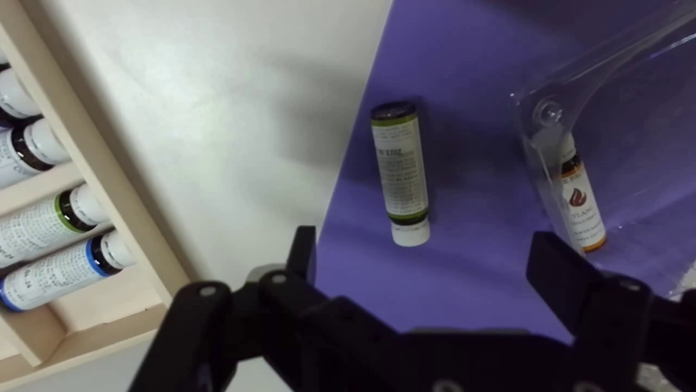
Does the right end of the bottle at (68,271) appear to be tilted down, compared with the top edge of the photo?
no
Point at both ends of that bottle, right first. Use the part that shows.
(125,244) and (0,303)
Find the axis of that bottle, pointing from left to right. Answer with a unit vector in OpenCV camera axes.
[0.91, -0.42, -0.06]
